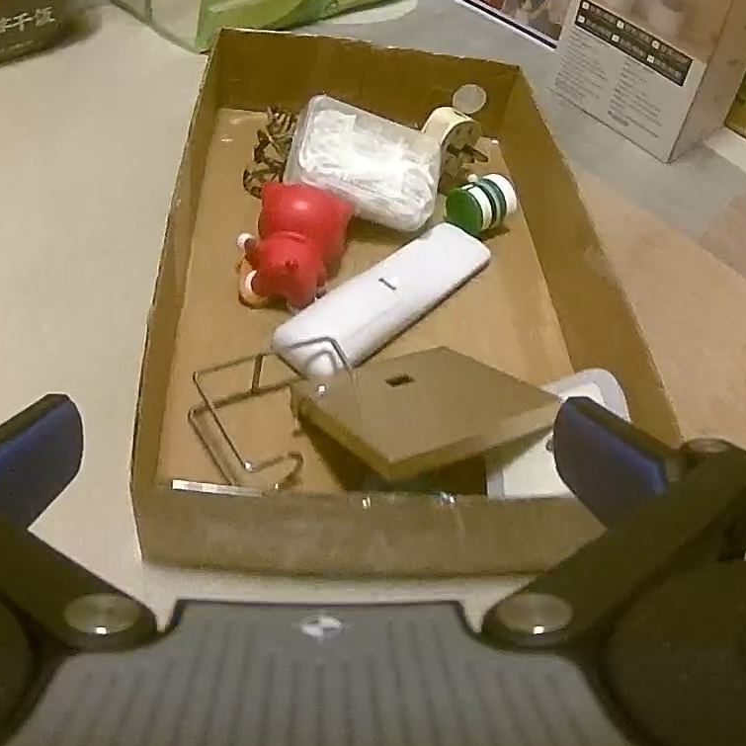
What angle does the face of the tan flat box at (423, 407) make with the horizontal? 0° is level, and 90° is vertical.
31°
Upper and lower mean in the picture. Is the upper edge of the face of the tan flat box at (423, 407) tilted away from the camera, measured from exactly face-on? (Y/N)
Y
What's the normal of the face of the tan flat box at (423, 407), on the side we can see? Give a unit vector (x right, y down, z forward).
[-0.01, -0.92, -0.38]
